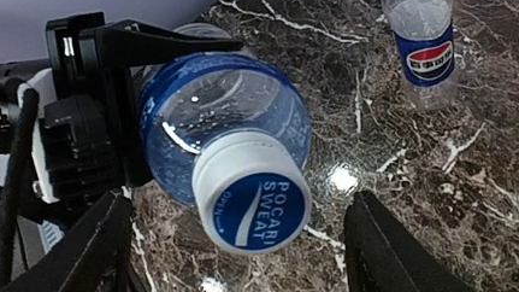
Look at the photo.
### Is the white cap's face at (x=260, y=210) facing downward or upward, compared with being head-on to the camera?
down

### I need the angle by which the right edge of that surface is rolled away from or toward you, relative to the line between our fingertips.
away by 9 degrees

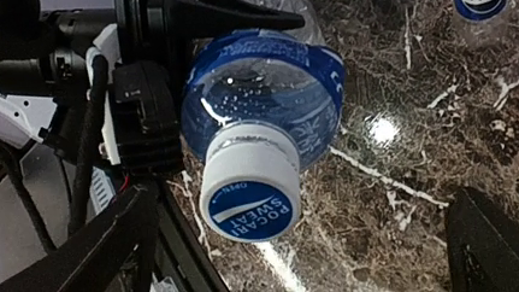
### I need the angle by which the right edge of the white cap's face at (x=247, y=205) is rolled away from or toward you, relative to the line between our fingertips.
away by 6 degrees

